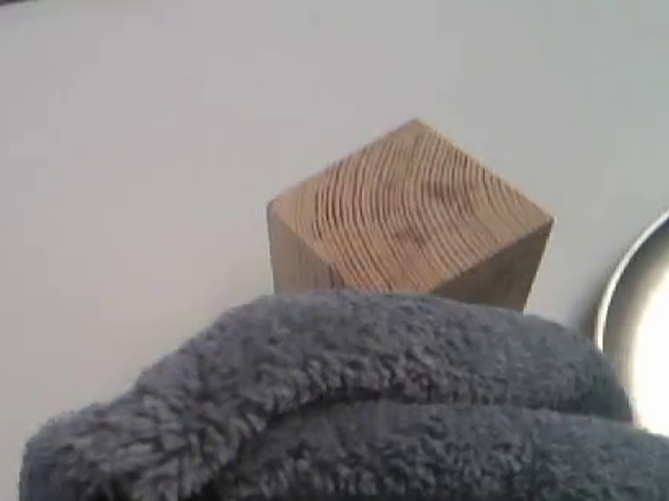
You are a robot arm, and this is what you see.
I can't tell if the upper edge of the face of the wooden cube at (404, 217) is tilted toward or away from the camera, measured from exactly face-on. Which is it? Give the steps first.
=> Normal (right, down, forward): [0.00, -0.66, -0.75]
Result: Away.
